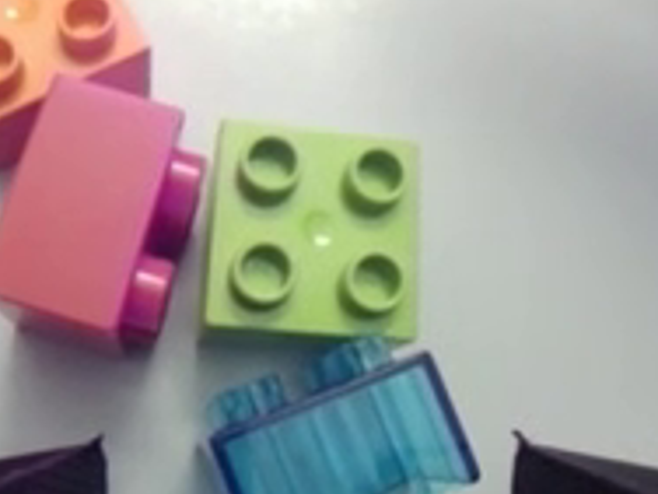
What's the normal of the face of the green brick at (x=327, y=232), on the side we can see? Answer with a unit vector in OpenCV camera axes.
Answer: x=0.19, y=-0.20, z=-0.96
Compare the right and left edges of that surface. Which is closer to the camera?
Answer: The left edge.
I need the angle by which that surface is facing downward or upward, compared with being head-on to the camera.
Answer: Upward by 13 degrees.
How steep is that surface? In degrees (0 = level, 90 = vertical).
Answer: 3 degrees.
